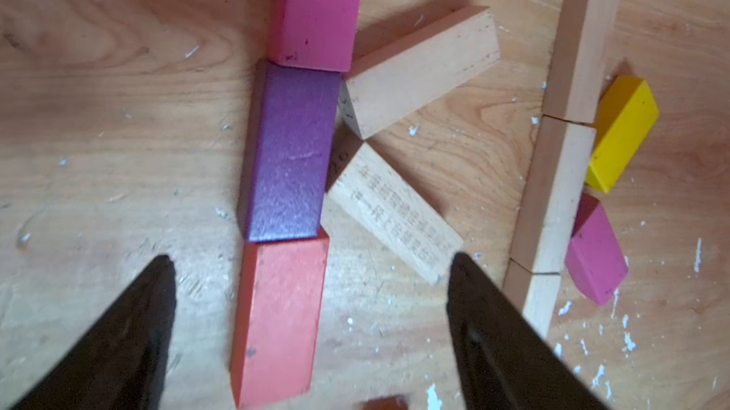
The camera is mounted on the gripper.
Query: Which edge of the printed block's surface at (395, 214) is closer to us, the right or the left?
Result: left
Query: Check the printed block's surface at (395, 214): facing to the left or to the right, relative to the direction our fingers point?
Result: right
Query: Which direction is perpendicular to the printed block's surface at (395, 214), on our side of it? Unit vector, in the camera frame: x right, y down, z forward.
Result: (0.48, 0.41, -0.78)
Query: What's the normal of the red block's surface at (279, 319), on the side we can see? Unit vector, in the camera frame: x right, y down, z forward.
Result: (0.49, 0.43, -0.76)
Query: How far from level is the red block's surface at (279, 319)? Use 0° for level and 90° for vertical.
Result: 1 degree
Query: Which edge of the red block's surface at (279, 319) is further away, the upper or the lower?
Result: lower
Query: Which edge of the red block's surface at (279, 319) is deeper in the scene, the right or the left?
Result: right
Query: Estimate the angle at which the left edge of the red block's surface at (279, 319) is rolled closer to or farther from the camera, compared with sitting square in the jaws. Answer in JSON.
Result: {"direction": "closer", "degrees": 22}
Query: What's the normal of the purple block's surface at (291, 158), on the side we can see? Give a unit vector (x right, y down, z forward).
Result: (0.49, 0.41, -0.77)
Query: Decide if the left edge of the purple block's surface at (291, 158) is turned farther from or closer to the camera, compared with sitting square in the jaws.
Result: closer
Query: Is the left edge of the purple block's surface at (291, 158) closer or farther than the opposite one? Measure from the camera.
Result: closer
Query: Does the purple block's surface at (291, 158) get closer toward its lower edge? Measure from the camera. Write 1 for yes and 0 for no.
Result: 0
